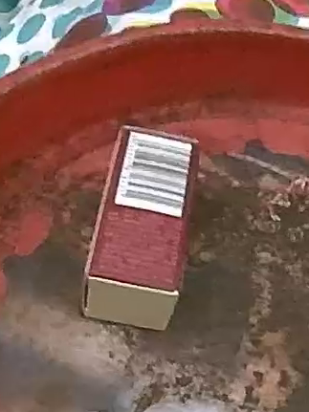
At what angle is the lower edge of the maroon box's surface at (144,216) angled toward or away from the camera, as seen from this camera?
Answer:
33 degrees toward the camera
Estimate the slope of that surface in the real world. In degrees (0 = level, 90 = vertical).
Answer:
3 degrees
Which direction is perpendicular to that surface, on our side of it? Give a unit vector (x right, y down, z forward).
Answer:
x=0.16, y=-0.55, z=-0.82
